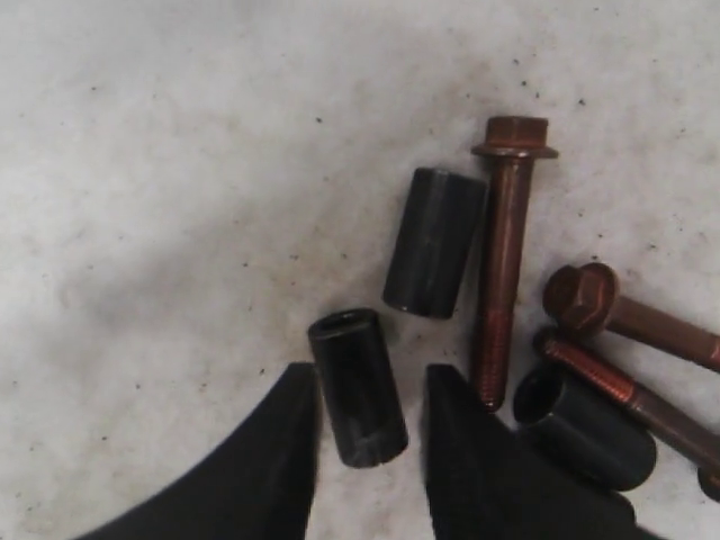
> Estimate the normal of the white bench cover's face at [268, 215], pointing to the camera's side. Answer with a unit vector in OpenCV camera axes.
(0.15, 0.16, -0.97)
